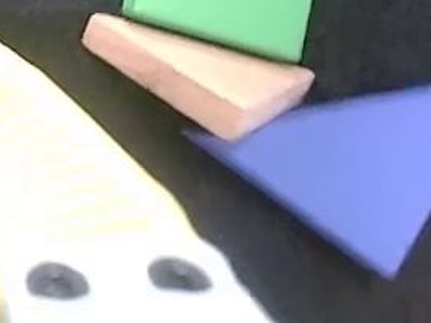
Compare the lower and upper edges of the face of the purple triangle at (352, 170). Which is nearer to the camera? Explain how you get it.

Normal (right, down, forward): (0.38, 0.16, -0.91)
Result: the upper edge

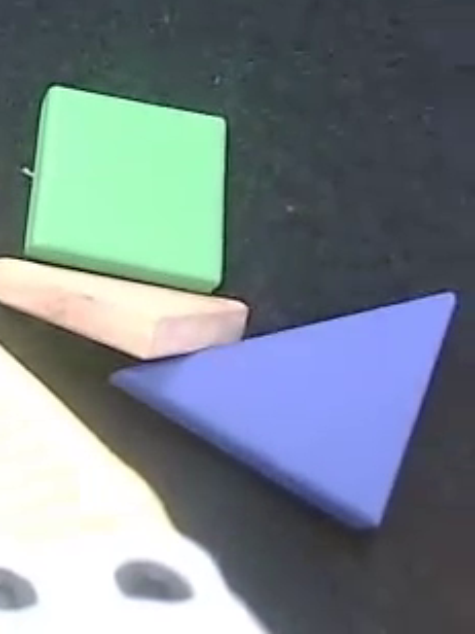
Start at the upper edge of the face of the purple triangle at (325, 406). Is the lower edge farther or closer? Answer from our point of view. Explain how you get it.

Normal (right, down, forward): (0.34, -0.21, -0.92)
Result: closer

